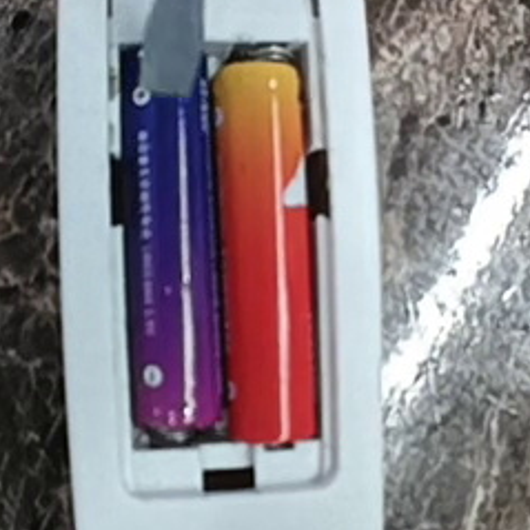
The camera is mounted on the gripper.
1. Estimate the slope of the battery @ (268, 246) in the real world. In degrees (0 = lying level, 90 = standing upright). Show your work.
Ends: upper (258, 48); lower (277, 444)
Axis, lower to upper (right, down, forward): x=-0.05, y=-1.00, z=0.01
Up: x=0.19, y=-0.03, z=-0.98
Result: 1°
